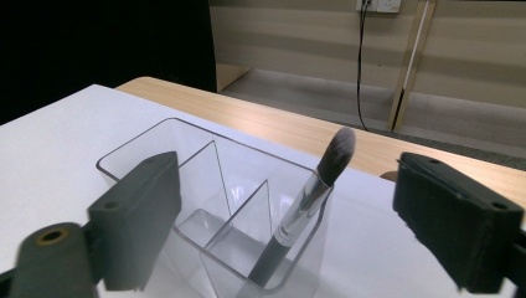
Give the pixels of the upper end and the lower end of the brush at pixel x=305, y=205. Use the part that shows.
x=354, y=131 and x=254, y=283

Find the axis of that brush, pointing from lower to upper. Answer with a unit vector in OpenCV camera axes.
[0.40, -0.80, -0.44]

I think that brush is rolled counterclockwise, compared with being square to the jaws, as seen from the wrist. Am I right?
nope

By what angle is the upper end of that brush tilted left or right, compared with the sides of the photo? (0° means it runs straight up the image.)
33 deg right

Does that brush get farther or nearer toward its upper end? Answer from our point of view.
nearer

